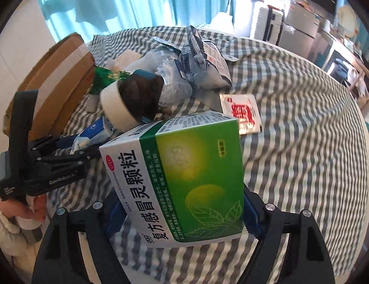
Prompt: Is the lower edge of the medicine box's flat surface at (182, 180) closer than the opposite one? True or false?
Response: False

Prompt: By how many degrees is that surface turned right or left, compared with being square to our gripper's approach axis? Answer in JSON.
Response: {"direction": "left", "degrees": 2}

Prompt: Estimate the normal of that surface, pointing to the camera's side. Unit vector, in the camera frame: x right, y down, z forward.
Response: [-0.04, 0.24, -0.97]

